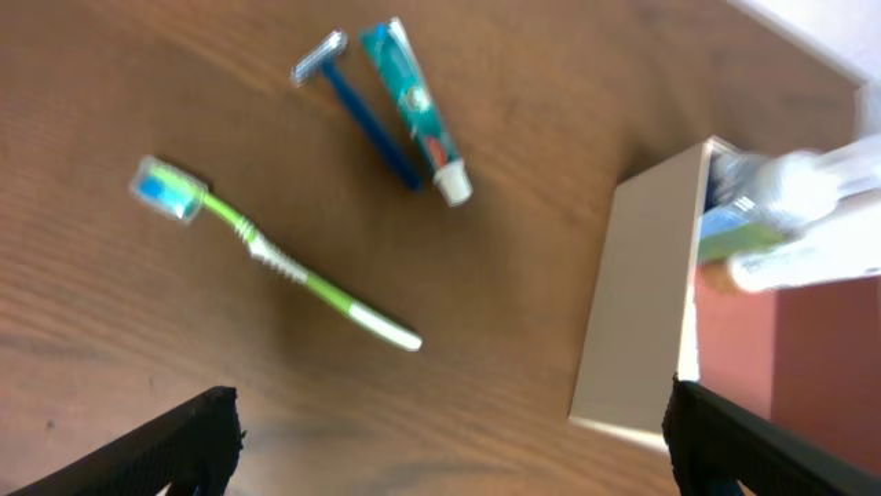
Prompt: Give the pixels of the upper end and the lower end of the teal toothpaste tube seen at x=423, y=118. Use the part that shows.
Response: x=376, y=25 and x=465, y=201

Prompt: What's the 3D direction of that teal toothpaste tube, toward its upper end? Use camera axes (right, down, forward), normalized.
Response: x=-0.43, y=-0.89, z=0.16

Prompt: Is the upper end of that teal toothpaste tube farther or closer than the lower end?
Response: farther

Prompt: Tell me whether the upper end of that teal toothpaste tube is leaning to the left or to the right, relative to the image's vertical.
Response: to the left

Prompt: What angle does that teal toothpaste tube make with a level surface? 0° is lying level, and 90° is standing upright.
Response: 4 deg

